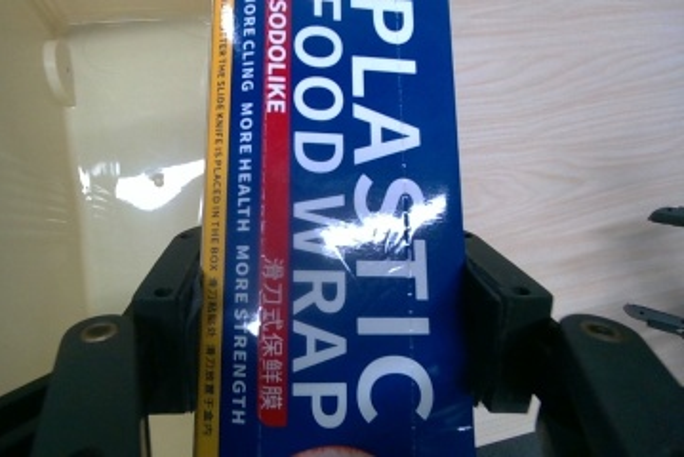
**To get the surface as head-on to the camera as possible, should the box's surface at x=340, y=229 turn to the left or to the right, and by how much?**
Turn it to the left by 12 degrees.

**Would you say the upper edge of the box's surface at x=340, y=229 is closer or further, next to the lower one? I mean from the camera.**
Further.

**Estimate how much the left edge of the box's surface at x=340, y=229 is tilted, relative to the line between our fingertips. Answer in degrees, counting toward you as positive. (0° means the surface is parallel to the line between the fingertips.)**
4

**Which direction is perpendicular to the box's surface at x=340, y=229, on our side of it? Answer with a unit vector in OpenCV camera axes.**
x=0.21, y=-0.19, z=-0.96

